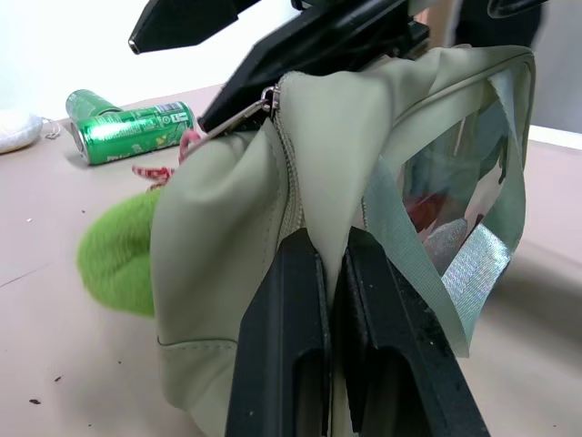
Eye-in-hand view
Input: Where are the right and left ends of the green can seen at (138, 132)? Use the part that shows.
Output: (193, 117) and (78, 148)
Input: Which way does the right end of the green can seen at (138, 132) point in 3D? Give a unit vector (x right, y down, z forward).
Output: [0.73, -0.38, 0.56]
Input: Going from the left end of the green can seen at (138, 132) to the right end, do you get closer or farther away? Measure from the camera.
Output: Farther away.
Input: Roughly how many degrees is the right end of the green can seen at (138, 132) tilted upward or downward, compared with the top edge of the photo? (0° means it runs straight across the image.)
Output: 15° upward.
